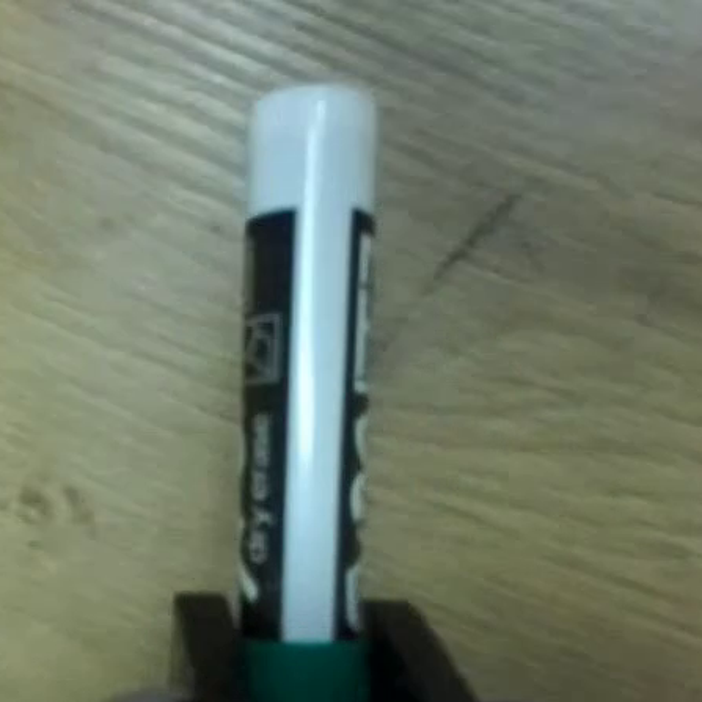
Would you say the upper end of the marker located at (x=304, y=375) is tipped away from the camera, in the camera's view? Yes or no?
yes
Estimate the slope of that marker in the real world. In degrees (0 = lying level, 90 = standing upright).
10°
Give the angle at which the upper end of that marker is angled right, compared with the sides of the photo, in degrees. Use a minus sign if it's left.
2
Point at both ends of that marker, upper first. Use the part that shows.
(x=316, y=86) and (x=293, y=641)
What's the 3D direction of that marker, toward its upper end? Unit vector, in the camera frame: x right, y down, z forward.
(0.02, -0.98, 0.17)
